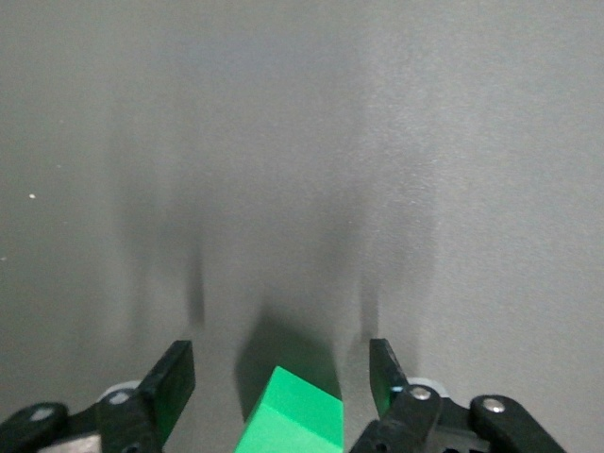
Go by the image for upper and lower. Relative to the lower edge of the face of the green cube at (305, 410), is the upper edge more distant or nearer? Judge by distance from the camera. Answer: more distant
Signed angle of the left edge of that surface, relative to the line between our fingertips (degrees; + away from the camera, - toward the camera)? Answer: -25
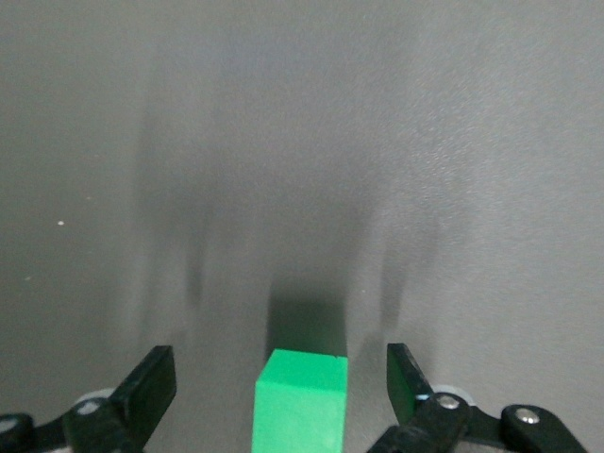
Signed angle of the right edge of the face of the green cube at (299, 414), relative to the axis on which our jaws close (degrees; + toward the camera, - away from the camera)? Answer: 6
